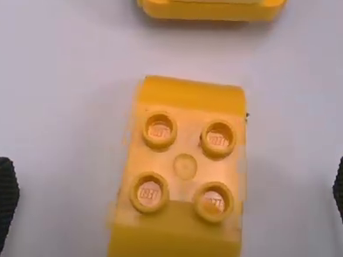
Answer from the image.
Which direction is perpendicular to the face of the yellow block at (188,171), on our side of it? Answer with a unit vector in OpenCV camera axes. [-0.01, -0.27, -0.96]
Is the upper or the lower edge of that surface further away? the upper edge
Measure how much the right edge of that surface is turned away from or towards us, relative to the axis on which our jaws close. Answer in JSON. {"direction": "away", "degrees": 1}
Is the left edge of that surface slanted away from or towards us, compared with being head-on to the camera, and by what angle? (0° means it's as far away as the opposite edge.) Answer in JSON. {"direction": "towards", "degrees": 2}
